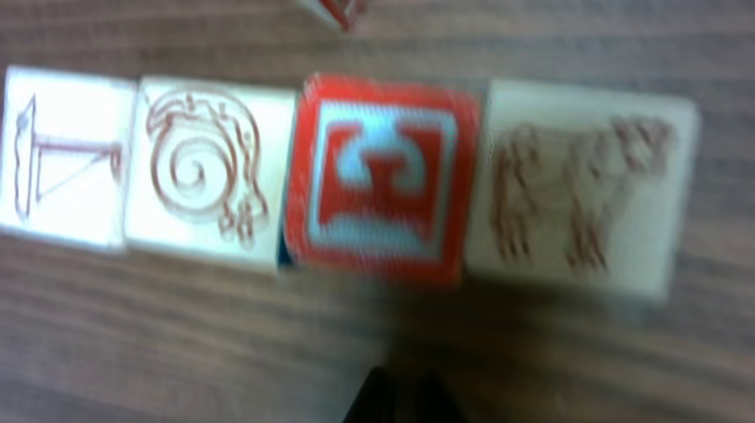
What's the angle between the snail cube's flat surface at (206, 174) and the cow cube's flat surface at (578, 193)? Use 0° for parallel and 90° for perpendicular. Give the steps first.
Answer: Normal (right, down, forward): [-0.25, -0.02, -0.97]
Other normal: [-0.26, -0.01, -0.97]
Result: 1°
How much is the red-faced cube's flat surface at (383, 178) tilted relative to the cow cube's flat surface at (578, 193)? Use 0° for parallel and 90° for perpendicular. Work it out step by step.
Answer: Normal (right, down, forward): [-0.25, -0.02, -0.97]
Other normal: [-0.26, -0.01, -0.97]
Result: 1°
